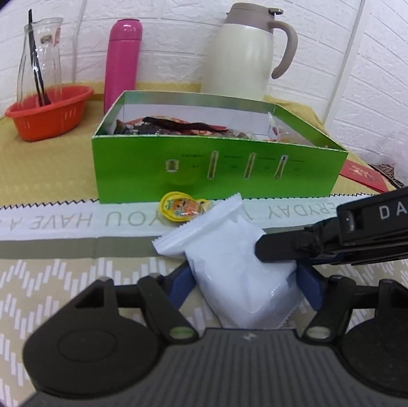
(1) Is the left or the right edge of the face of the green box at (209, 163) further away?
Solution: the right edge
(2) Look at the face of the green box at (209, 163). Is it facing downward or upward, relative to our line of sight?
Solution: downward
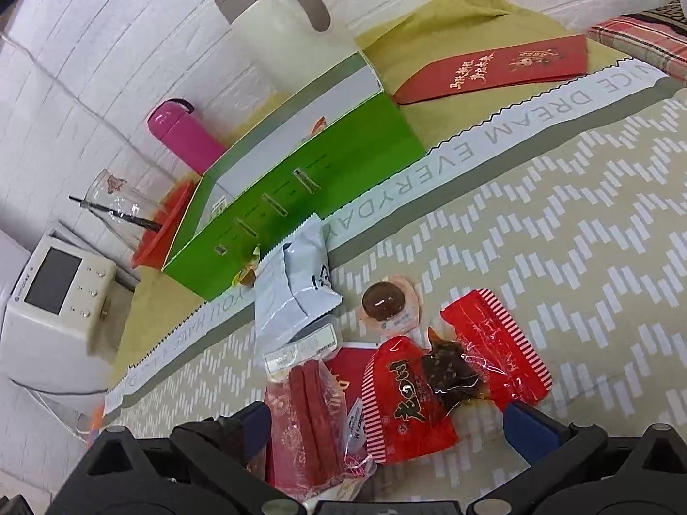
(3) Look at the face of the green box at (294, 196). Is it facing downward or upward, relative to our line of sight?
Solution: downward
